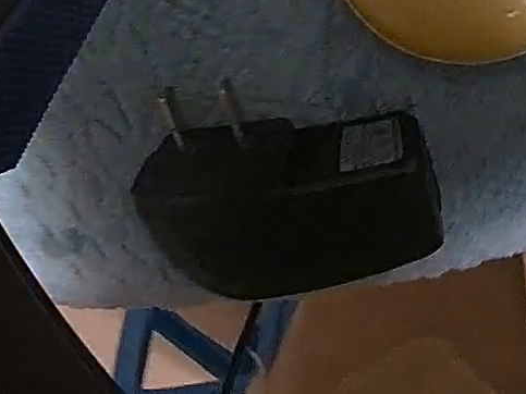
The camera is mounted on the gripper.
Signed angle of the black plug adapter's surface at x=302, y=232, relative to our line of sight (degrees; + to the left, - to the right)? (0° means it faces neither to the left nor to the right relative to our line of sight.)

0

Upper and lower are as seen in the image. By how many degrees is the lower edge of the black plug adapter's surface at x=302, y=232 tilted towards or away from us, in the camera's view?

Away by 40°.

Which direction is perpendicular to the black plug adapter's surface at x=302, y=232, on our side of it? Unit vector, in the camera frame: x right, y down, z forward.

(-0.06, 0.60, -0.79)

